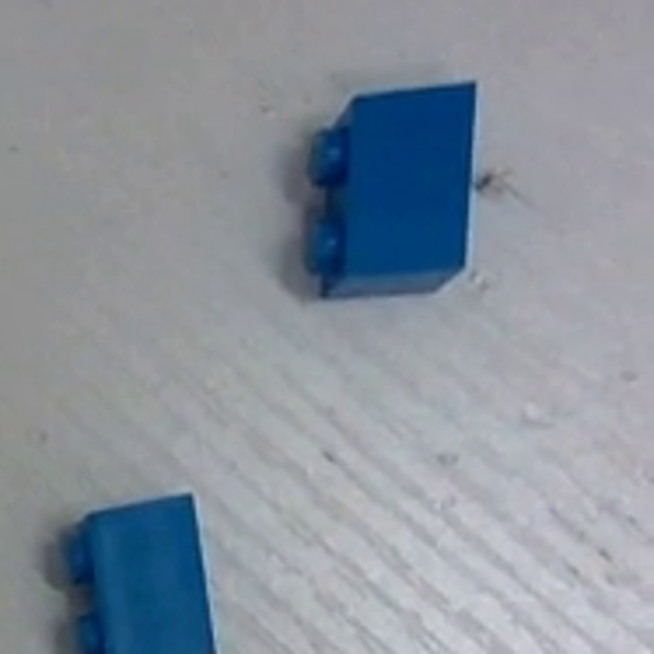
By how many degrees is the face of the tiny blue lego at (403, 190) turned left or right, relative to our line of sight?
right by 15 deg

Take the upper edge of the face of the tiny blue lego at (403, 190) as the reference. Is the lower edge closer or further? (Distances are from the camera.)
closer

